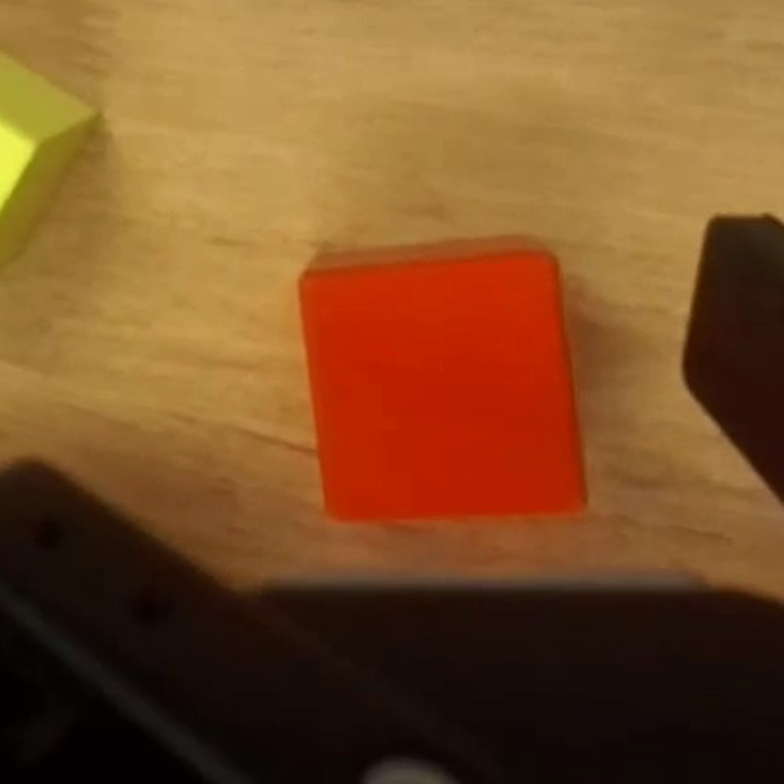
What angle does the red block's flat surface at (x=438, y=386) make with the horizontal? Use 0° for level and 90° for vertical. 3 degrees.
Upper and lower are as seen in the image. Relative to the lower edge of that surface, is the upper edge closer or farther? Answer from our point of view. Closer.
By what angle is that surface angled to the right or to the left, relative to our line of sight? Left by 1 degree.
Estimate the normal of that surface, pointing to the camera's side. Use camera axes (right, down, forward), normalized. [-0.04, 0.22, -0.97]
